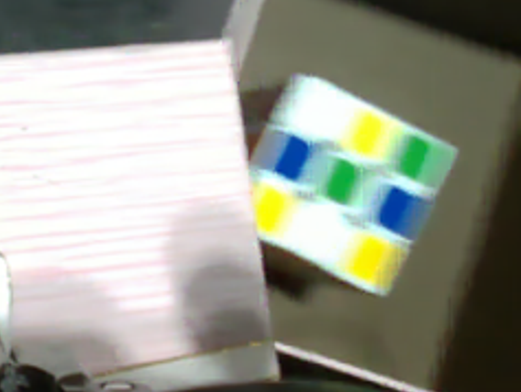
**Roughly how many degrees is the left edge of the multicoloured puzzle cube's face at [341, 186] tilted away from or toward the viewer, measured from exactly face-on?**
30° toward the viewer

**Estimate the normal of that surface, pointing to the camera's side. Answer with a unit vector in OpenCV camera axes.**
(0.44, 0.01, -0.90)

